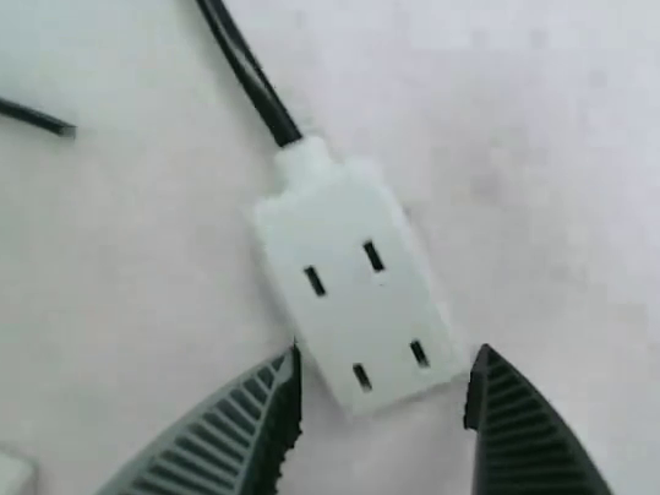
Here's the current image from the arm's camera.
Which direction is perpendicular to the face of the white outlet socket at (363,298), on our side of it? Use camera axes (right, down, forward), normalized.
(0.00, 0.24, -0.97)
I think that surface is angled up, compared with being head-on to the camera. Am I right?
no
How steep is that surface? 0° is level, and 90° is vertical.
2 deg
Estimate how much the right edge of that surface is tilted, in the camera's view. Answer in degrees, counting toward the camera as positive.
-3
